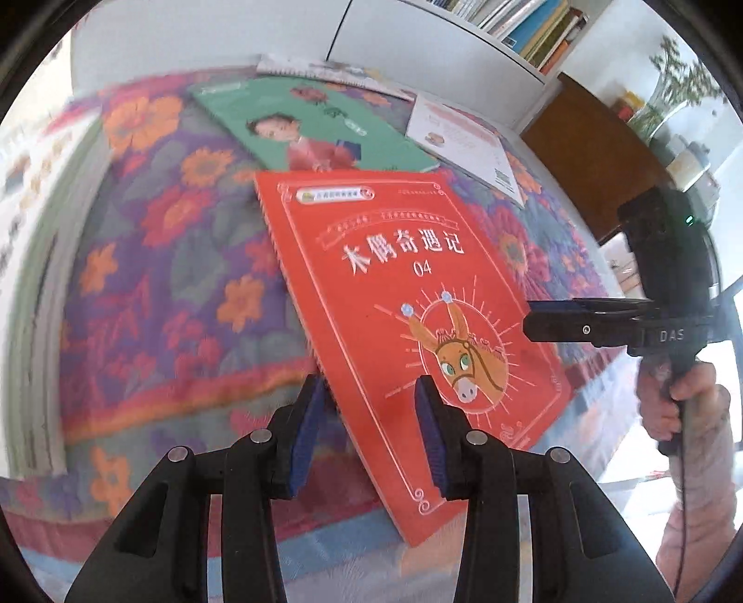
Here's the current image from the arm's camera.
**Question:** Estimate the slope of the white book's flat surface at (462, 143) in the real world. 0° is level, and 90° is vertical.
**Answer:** 0°

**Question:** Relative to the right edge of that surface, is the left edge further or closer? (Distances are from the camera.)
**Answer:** closer

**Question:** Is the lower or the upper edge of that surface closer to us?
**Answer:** the lower edge

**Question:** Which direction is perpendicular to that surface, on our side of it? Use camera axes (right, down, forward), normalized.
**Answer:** (0.37, -0.45, -0.82)

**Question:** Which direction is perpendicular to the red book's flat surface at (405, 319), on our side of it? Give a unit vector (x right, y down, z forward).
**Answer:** (0.36, -0.43, -0.83)

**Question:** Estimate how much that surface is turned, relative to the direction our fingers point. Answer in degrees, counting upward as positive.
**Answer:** 41

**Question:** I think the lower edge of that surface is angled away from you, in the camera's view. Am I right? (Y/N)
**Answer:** N

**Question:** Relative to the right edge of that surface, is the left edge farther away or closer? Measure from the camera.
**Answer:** closer

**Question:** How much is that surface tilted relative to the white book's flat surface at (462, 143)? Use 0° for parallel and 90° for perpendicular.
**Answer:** 1°

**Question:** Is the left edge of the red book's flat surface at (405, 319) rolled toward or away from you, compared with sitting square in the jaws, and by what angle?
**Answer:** 20° toward me

